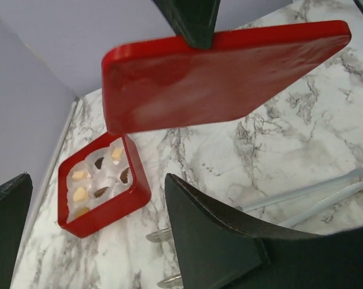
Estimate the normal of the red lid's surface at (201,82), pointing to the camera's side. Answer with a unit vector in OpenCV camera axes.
(0.19, 0.93, -0.32)

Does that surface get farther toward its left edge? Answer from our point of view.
Nope.

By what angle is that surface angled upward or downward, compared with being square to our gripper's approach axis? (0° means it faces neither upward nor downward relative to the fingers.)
19 deg down.

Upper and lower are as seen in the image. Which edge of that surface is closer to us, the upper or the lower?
Upper.

